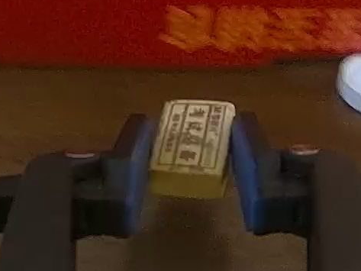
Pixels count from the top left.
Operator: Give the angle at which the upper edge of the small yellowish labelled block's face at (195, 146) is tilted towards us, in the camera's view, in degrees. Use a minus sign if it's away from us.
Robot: -44
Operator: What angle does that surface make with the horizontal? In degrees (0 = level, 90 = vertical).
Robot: 6°.
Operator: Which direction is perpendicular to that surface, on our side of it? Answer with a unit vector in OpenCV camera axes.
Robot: (-0.02, -0.71, -0.70)
